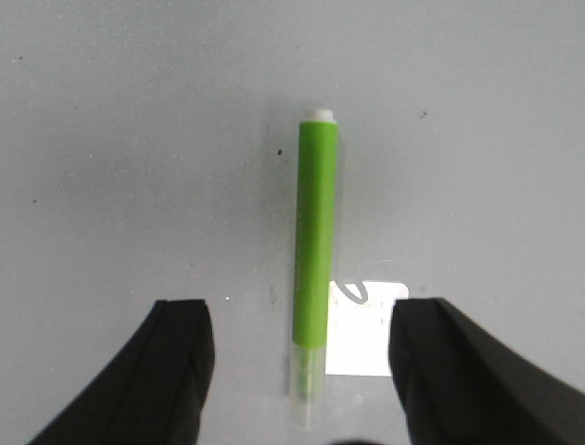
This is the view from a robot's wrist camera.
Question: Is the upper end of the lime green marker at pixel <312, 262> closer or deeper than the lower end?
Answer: closer

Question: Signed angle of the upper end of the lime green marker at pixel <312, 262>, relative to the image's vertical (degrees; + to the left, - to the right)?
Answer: -3

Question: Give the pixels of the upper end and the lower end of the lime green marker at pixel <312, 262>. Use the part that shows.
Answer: <320, 109> and <304, 427>

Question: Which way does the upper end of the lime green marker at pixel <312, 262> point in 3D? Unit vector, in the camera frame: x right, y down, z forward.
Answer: x=0.04, y=-0.97, z=-0.22

